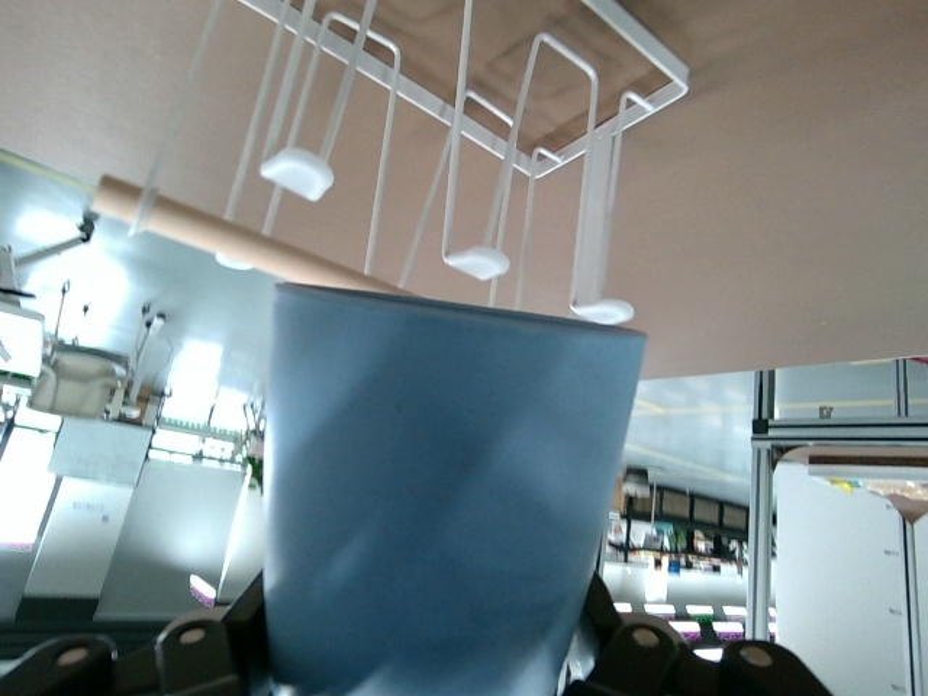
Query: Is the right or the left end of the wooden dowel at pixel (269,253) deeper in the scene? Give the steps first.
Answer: Ends: left (93,195); right (414,301)
Axis, right to left (right, down, forward): [-0.81, -0.24, -0.53]
Result: Right
